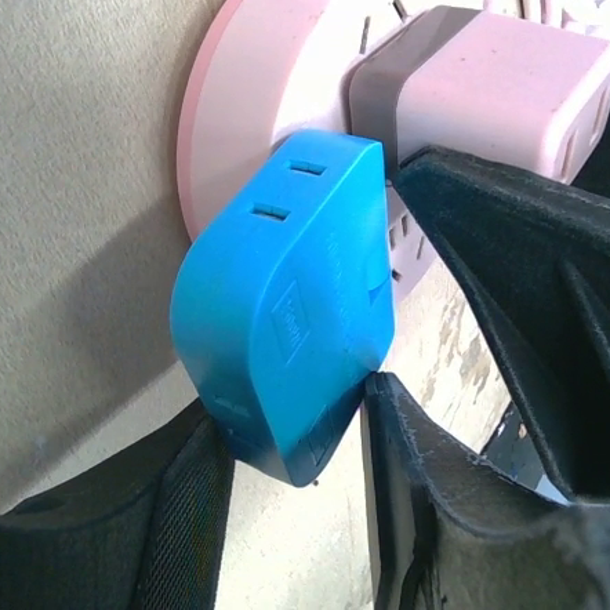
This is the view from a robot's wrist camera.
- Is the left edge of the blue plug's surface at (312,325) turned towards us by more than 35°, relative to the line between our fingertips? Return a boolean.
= True
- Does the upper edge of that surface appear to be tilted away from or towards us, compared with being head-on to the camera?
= Towards us
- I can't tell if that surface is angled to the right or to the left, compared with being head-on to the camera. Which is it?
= To the right
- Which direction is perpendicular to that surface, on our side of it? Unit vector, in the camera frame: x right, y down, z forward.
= x=0.83, y=0.28, z=-0.48
